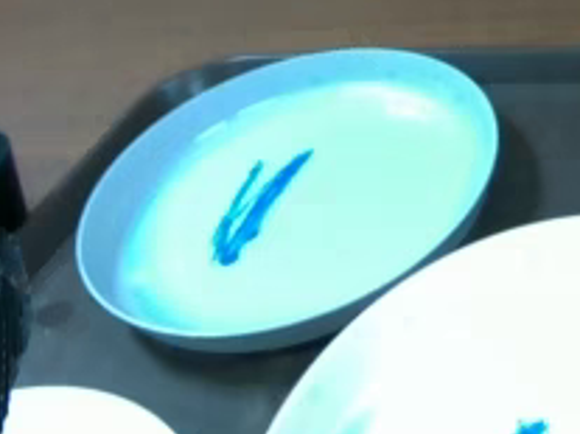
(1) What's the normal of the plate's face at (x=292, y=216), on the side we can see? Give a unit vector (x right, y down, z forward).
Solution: (-0.29, -0.72, -0.63)
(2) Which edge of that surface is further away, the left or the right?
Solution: Left.
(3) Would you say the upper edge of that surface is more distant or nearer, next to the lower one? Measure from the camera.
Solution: More distant.
